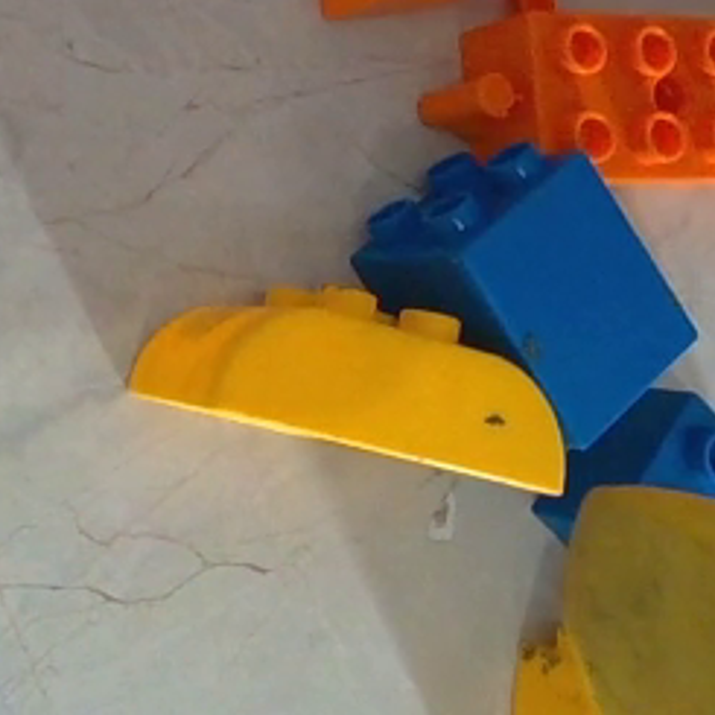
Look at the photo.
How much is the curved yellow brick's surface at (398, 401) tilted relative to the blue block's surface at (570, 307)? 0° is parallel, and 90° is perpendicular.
1°

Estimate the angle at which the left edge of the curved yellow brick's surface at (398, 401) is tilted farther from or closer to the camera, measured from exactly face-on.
closer to the camera by 35°

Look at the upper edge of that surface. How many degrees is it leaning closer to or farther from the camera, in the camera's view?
closer to the camera by 4°

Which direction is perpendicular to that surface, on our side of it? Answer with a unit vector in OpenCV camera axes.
[0.55, 0.03, -0.83]

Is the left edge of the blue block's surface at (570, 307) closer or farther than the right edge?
closer

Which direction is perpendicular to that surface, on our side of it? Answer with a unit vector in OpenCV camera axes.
[0.54, 0.03, -0.84]

